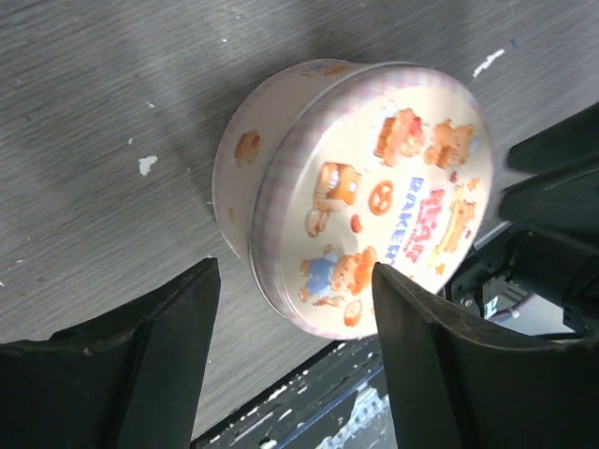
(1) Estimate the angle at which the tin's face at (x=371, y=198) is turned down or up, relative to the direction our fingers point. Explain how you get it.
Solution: Normal (right, down, forward): x=0.47, y=0.39, z=-0.79
Fingers: x=0.00, y=-0.77, z=0.64
Result: Up by 24 deg.
